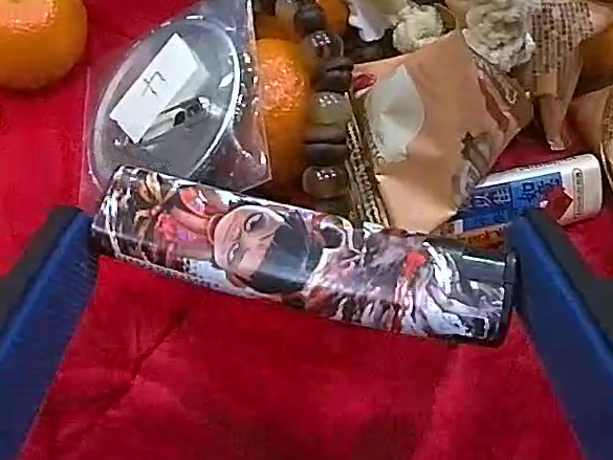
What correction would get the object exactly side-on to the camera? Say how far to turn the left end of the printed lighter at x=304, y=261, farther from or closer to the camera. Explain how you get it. Ends: left x=98, y=200; right x=514, y=307
Axis, right to left (right, down, forward): x=-0.96, y=-0.25, z=0.09
Result: Turn it closer to the camera by 5°.
